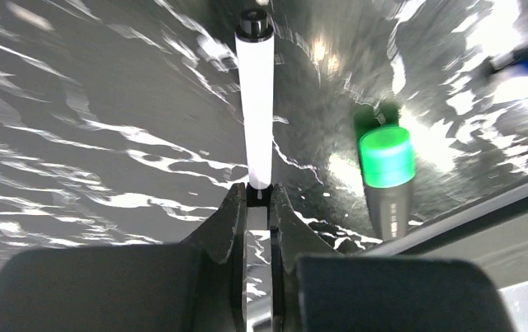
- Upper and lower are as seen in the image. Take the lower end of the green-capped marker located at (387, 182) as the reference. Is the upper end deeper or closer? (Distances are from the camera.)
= closer
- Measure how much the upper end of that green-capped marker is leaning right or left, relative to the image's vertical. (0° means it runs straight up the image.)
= 4° left
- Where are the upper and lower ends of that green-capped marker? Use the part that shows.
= (383, 126) and (390, 240)
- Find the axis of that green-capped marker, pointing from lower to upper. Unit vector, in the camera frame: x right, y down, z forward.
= [-0.31, -0.61, -0.73]
